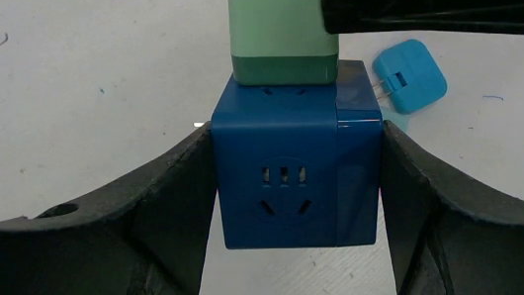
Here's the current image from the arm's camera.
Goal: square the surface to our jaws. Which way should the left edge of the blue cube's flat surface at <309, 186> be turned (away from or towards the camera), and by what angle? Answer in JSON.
{"turn": "away", "degrees": 1}

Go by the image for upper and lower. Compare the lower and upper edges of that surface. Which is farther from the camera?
The lower edge

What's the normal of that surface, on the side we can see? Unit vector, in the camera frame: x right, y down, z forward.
[-0.12, 0.46, -0.88]

